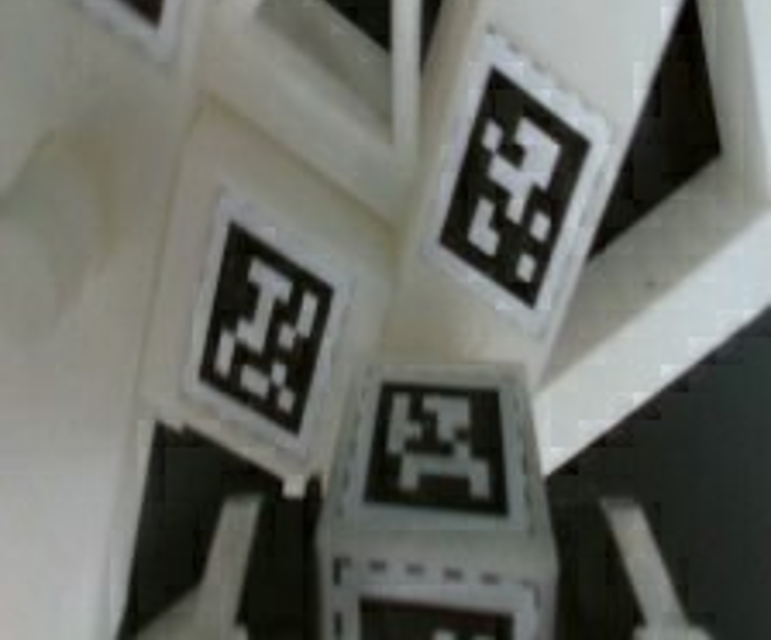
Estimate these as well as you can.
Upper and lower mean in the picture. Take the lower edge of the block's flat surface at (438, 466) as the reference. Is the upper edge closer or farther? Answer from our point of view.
Farther.
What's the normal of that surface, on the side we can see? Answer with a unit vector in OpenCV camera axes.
[0.02, -0.85, -0.52]
